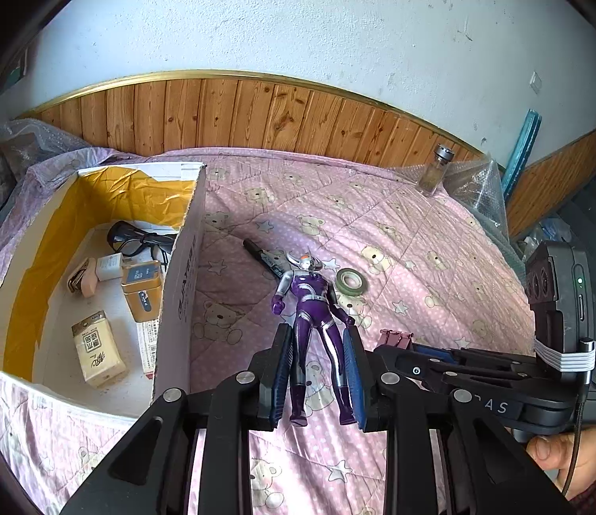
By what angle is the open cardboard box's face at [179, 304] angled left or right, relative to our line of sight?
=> right by 78°
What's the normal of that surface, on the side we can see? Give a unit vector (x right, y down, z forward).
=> [0.96, 0.05, 0.26]
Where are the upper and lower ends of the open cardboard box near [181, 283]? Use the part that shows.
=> [210, 167] and [173, 401]
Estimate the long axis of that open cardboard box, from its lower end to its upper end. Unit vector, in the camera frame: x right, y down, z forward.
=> [-0.12, -0.78, 0.61]
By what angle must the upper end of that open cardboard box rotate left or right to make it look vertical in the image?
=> turn it left by 9°
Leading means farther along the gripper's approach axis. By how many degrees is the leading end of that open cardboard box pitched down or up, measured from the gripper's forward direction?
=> up by 39°
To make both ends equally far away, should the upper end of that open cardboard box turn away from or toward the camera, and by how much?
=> turn it toward the camera by 40°
